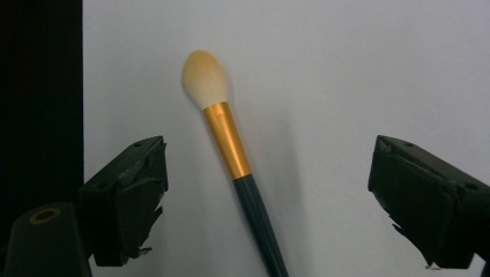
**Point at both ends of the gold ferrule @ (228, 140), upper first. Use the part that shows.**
(214, 104) and (242, 176)

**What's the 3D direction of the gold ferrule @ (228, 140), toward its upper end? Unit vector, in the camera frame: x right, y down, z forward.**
x=-0.36, y=-0.92, z=0.14

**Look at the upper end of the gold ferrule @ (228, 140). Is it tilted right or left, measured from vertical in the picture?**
left

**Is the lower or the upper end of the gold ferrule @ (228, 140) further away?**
upper

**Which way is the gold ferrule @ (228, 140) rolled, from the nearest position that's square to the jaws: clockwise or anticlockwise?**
anticlockwise

